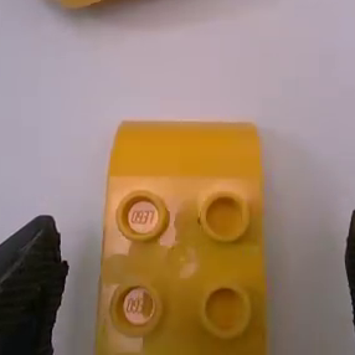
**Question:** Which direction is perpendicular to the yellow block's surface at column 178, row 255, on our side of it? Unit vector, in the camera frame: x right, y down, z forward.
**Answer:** [-0.08, -0.07, -0.99]

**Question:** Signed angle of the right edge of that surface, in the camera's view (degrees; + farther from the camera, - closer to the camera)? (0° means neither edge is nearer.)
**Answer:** -4

